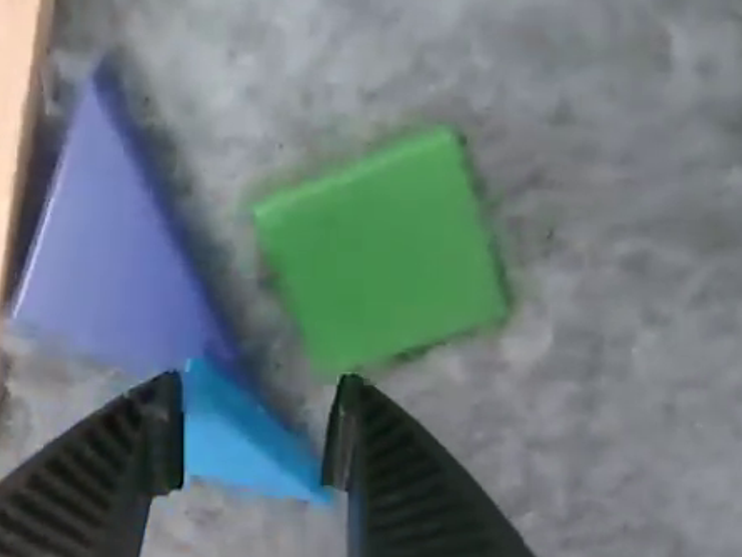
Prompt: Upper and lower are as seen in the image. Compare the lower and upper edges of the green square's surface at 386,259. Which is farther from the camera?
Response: the lower edge

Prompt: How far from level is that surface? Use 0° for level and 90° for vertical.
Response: 1°

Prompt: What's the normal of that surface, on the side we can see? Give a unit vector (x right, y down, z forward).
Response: (0.16, 0.41, -0.90)

